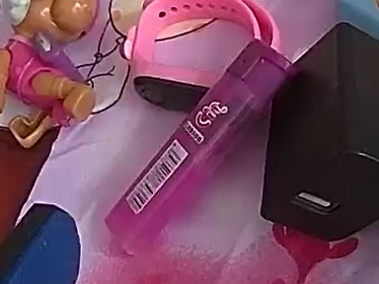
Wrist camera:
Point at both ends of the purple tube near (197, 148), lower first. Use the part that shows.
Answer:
(119, 247) and (276, 50)
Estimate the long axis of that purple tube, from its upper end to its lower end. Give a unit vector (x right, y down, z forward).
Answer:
x=-0.62, y=0.77, z=0.16
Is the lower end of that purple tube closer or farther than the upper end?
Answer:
farther
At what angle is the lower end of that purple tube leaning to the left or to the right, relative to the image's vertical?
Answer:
left by 39°
